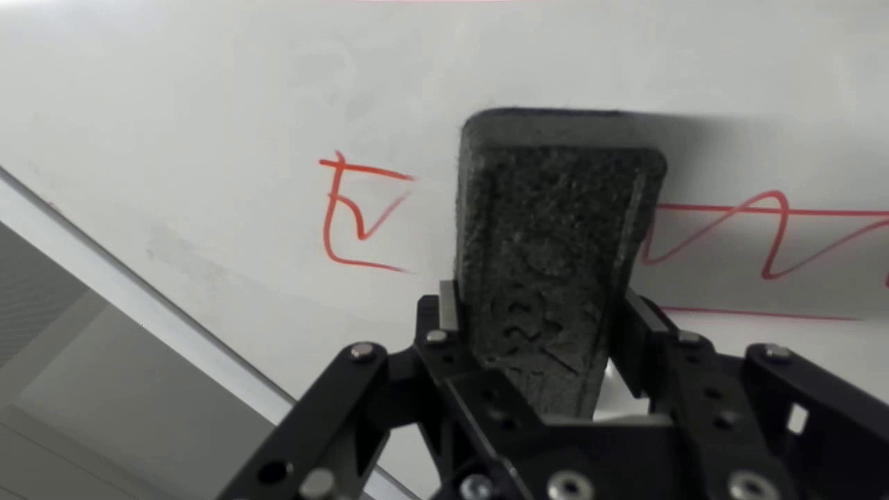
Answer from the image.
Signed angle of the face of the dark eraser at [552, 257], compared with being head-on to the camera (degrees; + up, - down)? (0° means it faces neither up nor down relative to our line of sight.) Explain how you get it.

Normal (right, down, forward): x=-0.01, y=0.46, z=-0.89
Result: -29

